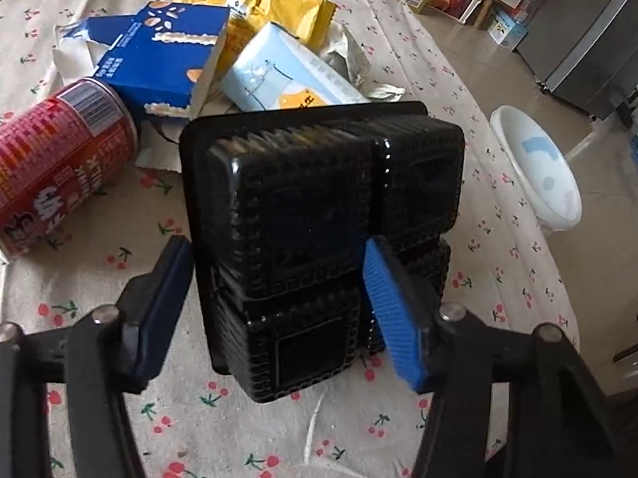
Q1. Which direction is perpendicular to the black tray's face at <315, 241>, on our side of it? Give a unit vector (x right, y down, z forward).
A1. [0.52, 0.33, -0.79]

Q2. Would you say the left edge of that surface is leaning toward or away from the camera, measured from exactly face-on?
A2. toward

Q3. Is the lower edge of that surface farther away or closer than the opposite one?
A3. farther away

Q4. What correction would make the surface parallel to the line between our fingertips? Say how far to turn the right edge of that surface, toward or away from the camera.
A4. turn it 24 degrees toward the camera

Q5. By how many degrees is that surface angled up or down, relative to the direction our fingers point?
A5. 7 degrees up

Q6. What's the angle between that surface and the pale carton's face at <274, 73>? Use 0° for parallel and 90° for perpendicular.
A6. 40 degrees

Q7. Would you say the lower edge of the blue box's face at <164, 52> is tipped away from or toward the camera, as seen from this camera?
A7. toward

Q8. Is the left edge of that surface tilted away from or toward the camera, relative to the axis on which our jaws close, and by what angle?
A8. 6 degrees toward

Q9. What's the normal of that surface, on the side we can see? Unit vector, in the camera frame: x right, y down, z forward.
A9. [0.22, -0.44, -0.87]

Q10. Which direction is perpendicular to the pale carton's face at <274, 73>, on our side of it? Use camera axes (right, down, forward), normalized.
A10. [-0.16, 0.41, -0.90]

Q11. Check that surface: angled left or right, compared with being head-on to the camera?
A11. left

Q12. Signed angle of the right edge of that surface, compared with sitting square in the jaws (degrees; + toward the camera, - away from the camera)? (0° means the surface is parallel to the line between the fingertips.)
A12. 16

